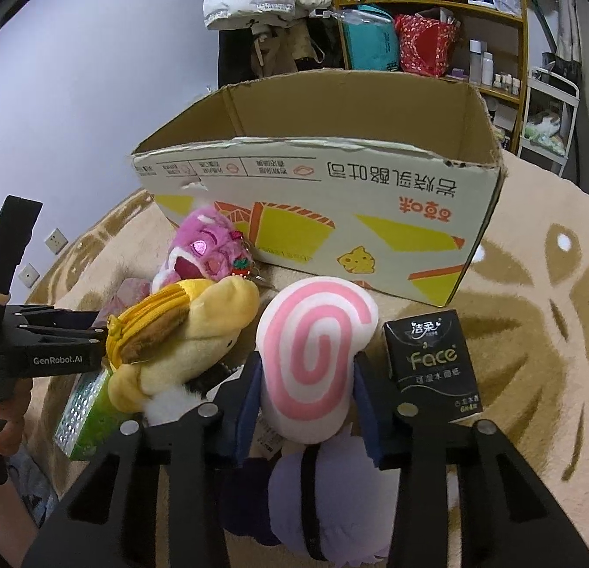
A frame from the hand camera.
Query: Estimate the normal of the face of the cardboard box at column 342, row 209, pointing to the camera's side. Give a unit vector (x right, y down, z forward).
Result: (-0.41, 0.81, -0.42)
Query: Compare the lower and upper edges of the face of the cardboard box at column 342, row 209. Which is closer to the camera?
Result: the upper edge
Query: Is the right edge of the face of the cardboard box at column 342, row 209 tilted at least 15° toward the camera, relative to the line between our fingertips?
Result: yep
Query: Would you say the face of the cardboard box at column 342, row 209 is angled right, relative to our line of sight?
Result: nope
